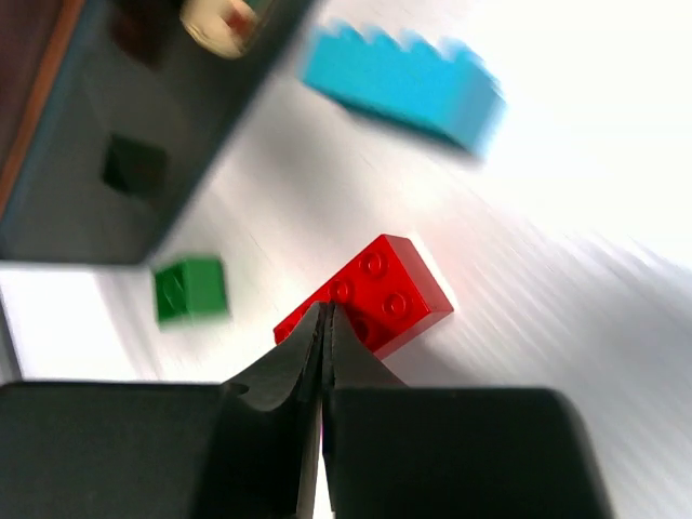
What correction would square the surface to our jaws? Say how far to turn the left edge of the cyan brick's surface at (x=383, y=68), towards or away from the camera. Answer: Turn it 36° towards the camera.
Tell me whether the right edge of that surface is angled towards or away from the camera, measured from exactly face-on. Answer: Towards.
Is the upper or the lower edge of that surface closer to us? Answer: Lower.
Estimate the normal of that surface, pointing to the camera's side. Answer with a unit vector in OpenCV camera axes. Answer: [-0.58, -0.09, -0.81]
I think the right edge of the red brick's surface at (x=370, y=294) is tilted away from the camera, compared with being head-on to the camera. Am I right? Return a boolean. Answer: False
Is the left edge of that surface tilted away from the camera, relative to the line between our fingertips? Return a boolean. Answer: True
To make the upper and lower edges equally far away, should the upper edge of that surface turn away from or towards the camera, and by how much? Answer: 0°.
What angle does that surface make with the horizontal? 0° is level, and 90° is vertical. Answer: 1°.
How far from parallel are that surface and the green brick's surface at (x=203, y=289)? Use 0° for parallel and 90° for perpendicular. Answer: 87°.
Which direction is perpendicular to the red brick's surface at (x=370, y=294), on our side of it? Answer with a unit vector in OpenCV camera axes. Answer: [-0.59, -0.07, -0.81]
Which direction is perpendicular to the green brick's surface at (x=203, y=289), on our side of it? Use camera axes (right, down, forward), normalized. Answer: [0.77, -0.22, -0.60]
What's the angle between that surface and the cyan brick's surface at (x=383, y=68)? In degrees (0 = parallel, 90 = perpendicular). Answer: 87°.
